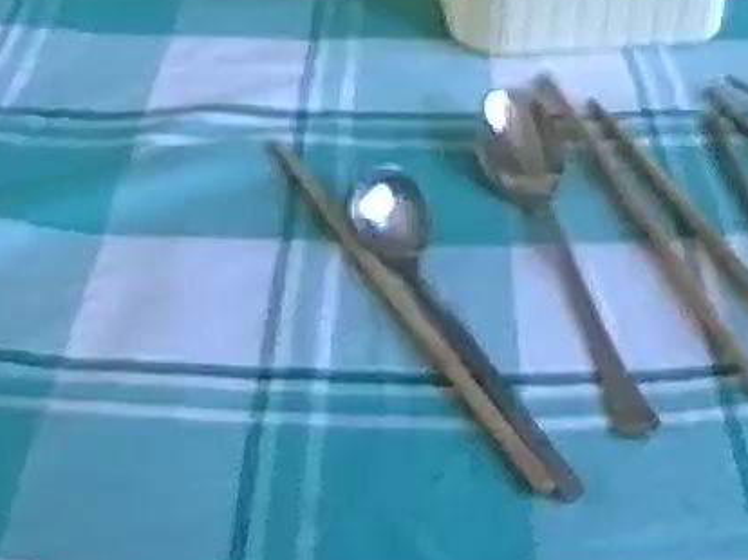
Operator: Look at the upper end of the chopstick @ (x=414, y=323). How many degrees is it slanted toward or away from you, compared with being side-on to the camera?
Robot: 38 degrees away from me
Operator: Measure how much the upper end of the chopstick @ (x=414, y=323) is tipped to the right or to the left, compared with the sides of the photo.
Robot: 38 degrees to the left
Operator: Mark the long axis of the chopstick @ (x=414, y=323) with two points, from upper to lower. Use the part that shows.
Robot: (x=273, y=142) and (x=556, y=500)
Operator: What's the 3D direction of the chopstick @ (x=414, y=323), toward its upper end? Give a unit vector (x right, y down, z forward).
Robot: [-0.47, -0.62, 0.63]
